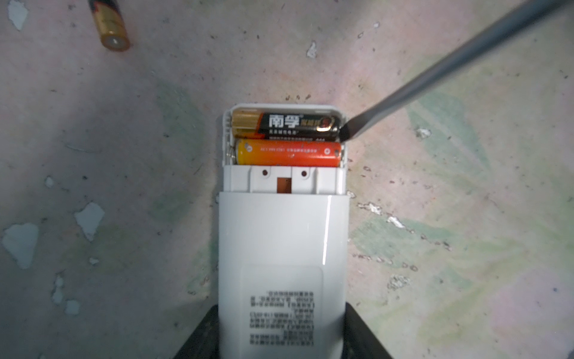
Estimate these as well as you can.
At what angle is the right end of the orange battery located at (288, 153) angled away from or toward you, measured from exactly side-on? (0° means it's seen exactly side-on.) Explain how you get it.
Ends: right (341, 156); left (235, 151)
Axis, left to right (right, down, forward): x=1.00, y=0.04, z=0.02
Result: away by 1°
